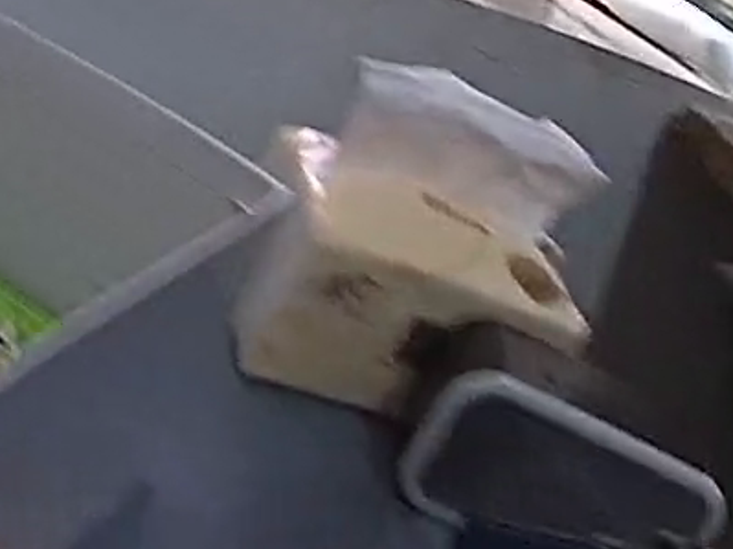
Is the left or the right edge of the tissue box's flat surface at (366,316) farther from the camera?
The right edge
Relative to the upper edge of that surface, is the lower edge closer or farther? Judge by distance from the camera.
Farther
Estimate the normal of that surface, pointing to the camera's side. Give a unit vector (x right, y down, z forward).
[0.17, 0.53, -0.83]
